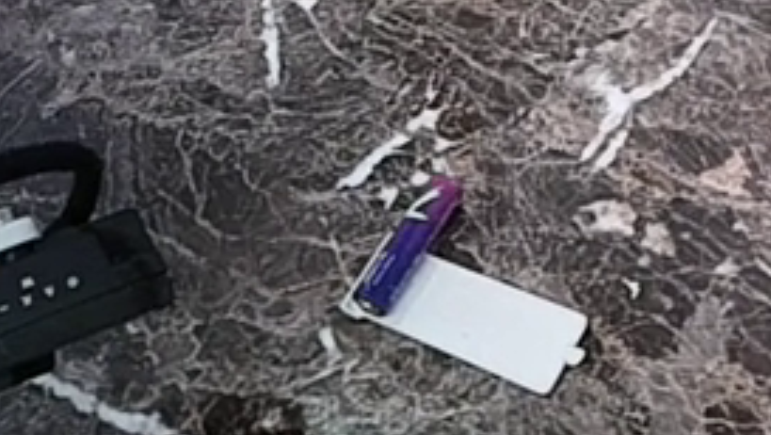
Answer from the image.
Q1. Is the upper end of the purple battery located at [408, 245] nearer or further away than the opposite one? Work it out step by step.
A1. Ends: upper [454, 180]; lower [362, 310]
Axis, lower to upper (right, down, forward): [0.54, -0.75, 0.39]
Result: further away

